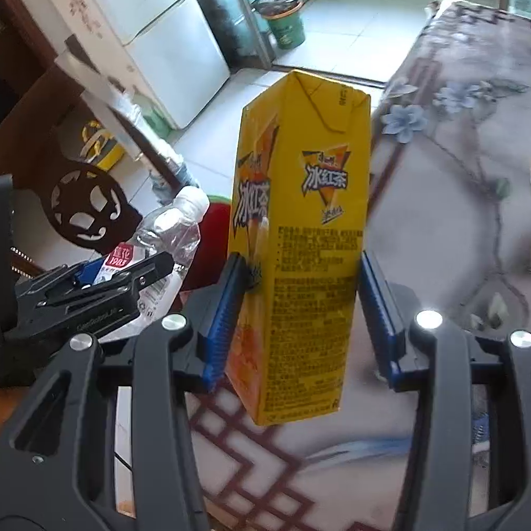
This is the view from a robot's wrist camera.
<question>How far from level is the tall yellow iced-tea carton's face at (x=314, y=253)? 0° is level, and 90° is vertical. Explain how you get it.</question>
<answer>Normal (right, down, forward): (0.26, 0.22, -0.94)
Up: (-0.33, -0.33, -0.88)
Result: 48 degrees</answer>
